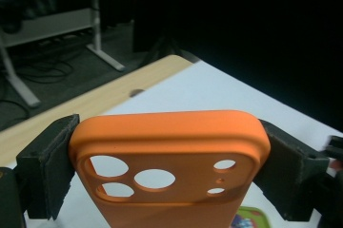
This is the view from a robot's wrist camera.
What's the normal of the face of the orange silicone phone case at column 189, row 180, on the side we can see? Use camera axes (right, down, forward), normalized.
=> [0.05, 0.65, -0.76]
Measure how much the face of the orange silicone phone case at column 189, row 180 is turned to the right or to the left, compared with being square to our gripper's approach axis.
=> to the left by 4°
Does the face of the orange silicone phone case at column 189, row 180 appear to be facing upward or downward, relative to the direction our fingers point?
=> downward
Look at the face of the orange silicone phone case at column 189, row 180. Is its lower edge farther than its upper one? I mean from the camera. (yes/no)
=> yes
